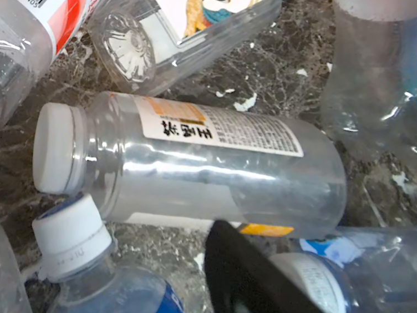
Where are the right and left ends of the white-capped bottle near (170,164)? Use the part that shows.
(347,192) and (34,142)
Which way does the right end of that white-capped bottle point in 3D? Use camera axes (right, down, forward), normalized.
[0.87, 0.08, 0.49]
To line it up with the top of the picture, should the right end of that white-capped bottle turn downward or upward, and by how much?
Turn it 9° upward
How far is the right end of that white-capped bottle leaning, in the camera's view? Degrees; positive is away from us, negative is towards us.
28
